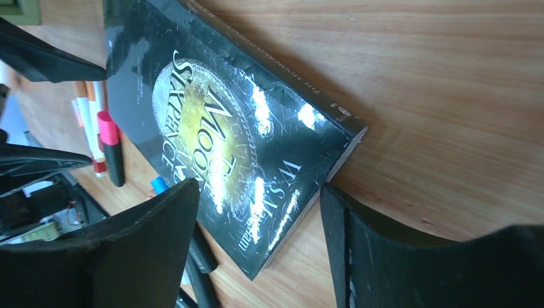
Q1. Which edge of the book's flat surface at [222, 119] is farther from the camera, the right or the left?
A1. Left

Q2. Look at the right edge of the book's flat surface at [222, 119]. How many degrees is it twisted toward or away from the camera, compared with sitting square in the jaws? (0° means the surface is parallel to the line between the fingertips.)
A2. Toward by 39 deg

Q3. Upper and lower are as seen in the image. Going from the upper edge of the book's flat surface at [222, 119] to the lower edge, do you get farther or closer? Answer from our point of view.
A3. Farther

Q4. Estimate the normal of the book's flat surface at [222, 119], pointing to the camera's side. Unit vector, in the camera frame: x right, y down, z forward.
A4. x=-0.63, y=0.30, z=-0.72

